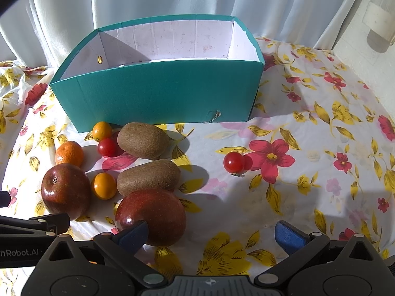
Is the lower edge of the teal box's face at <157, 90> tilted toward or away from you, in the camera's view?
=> away from me
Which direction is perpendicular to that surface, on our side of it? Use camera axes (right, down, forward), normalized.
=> (0.03, 0.83, -0.56)
